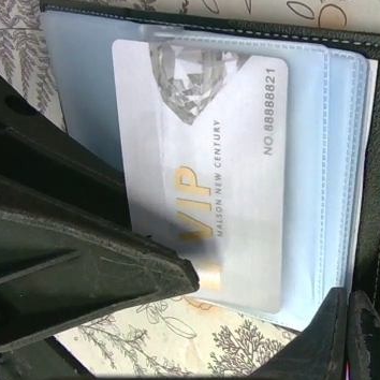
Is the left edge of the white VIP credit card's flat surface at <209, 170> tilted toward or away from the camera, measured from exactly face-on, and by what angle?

Away by 29 degrees.

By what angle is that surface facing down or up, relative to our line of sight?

Down by 19 degrees.

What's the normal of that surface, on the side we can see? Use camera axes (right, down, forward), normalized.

x=-0.50, y=0.32, z=-0.81

